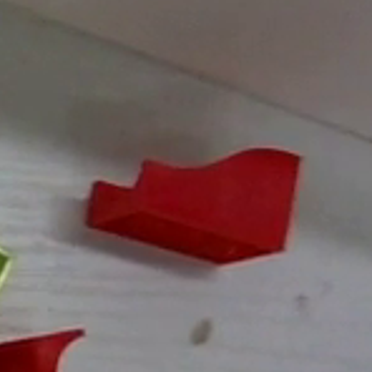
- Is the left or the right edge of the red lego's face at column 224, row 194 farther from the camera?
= Right.
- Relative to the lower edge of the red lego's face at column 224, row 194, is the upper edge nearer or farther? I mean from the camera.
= Farther.
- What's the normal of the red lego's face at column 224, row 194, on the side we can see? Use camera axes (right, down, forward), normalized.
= (0.59, -0.18, -0.79)
